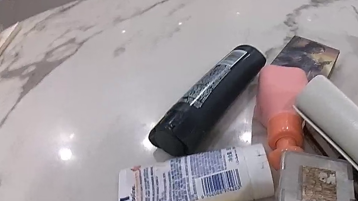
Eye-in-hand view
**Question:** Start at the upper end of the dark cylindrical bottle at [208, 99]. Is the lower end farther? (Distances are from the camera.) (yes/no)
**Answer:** No.

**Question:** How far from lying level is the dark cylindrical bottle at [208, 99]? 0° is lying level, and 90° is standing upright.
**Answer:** 1°.

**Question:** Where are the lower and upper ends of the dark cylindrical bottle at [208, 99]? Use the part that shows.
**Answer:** [161, 151] and [259, 51]

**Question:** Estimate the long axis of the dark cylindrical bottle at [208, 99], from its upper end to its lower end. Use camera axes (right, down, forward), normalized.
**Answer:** x=-0.59, y=0.59, z=-0.55

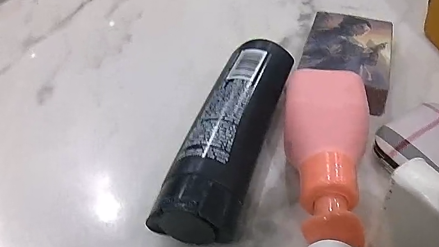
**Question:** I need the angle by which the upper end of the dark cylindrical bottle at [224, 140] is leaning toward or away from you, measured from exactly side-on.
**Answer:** 43° away from me.

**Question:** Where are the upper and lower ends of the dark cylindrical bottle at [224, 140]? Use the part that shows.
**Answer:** [270, 40] and [184, 243]

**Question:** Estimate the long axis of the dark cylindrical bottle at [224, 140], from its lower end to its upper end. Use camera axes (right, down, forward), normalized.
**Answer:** x=0.30, y=-0.69, z=0.66

